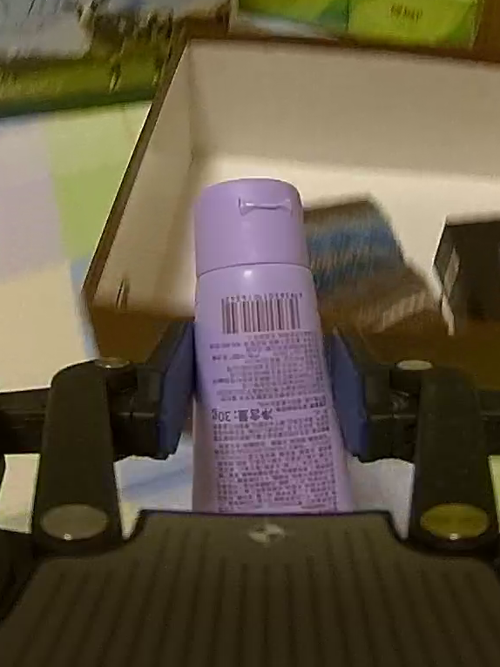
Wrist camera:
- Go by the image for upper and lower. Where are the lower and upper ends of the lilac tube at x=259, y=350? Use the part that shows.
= x=278, y=521 and x=242, y=178
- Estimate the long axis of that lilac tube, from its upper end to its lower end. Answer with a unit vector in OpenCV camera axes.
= [0.09, 0.93, -0.35]
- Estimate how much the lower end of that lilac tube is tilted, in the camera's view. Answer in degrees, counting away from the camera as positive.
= -21
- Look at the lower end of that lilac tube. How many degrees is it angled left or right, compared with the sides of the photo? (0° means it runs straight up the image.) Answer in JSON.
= {"direction": "right", "degrees": 6}
